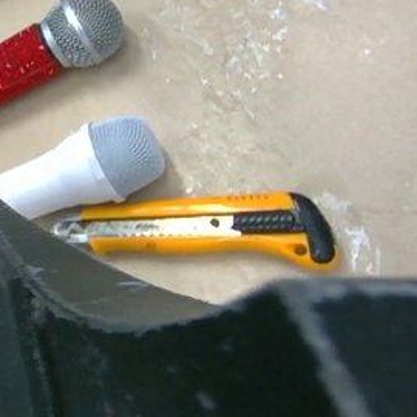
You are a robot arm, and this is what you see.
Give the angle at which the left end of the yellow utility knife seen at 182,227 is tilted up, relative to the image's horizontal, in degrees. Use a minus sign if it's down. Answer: -2
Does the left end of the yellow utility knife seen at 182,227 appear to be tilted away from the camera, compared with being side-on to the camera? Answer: Yes.
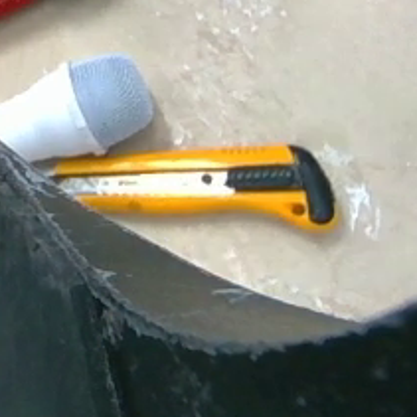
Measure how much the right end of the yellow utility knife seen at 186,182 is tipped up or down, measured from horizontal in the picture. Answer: 1 degree up.
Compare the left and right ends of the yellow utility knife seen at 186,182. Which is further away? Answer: The left end.
